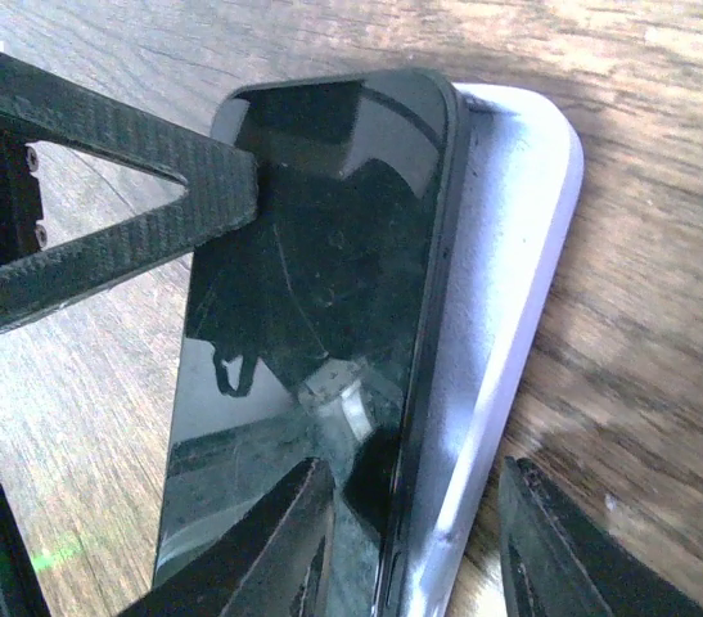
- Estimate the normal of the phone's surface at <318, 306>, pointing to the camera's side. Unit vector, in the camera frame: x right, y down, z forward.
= (-0.65, -0.05, -0.76)
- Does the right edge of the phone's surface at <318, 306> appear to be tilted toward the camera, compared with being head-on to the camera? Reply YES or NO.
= YES
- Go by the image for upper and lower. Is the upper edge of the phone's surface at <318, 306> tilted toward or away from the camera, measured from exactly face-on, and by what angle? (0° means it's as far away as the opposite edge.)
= Away by 4°.
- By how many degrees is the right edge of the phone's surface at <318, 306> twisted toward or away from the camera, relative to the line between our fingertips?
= Toward by 33°.
